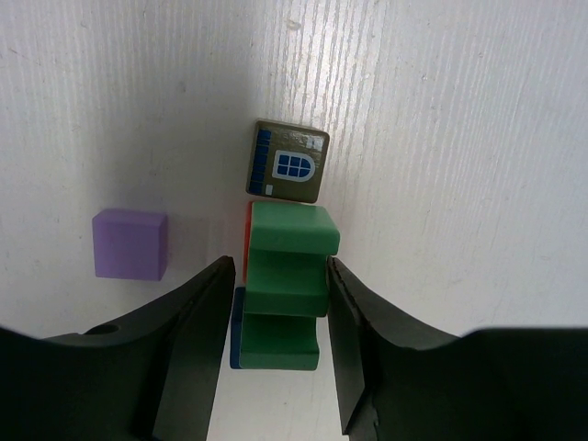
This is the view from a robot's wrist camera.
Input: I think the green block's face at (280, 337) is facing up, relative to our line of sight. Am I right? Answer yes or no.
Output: yes
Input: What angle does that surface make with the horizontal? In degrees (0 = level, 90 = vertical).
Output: 58 deg
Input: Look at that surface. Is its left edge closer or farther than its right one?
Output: closer
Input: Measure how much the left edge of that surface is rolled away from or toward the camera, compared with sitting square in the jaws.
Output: toward the camera by 10 deg
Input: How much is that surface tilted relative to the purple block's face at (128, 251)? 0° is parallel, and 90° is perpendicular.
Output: 57 deg
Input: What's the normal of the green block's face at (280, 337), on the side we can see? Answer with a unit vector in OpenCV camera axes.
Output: x=0.18, y=-0.63, z=-0.75
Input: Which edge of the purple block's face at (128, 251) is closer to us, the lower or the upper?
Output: the upper edge
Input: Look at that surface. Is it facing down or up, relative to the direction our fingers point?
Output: up
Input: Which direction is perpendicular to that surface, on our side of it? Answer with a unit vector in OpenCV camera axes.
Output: x=0.11, y=0.30, z=-0.95
